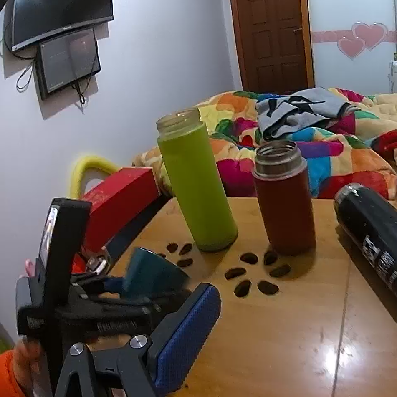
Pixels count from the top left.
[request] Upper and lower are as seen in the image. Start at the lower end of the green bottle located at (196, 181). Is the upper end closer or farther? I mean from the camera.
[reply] Closer.
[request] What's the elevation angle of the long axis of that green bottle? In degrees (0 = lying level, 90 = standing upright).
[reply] 87 degrees.
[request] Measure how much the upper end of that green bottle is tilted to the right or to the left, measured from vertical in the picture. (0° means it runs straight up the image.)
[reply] To the left by 16 degrees.
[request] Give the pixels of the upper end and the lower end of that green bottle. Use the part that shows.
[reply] (180, 111) and (218, 250)
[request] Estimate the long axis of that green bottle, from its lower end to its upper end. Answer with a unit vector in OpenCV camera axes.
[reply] [-0.28, -0.85, -0.44]
